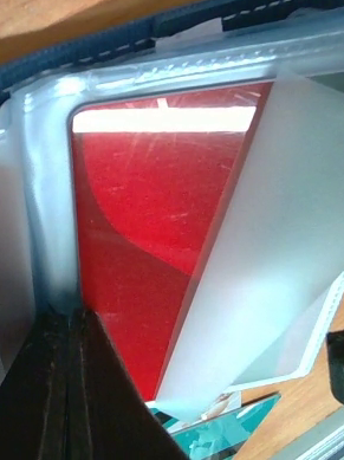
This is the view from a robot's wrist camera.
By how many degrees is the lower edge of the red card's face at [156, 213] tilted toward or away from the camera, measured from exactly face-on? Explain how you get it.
Normal (right, down, forward): (0.29, 0.67, -0.68)
Result: 42° away from the camera
